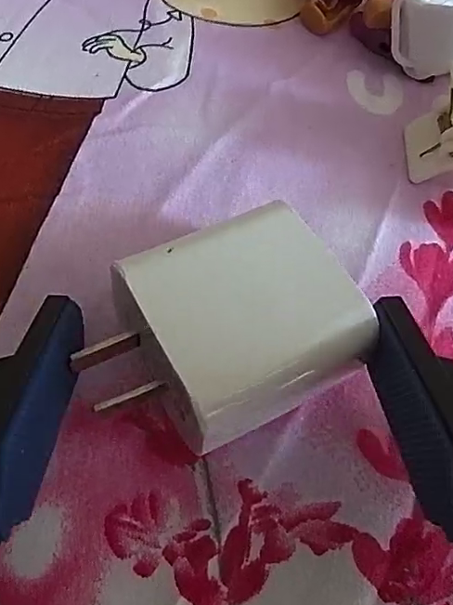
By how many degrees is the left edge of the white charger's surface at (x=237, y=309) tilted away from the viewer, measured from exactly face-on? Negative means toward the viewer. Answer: -9
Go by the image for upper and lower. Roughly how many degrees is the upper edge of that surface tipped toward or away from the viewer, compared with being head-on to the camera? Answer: away by 27 degrees
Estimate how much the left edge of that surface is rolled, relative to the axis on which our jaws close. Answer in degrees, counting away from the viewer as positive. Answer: -6
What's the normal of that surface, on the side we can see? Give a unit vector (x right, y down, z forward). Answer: (0.13, -0.46, -0.88)
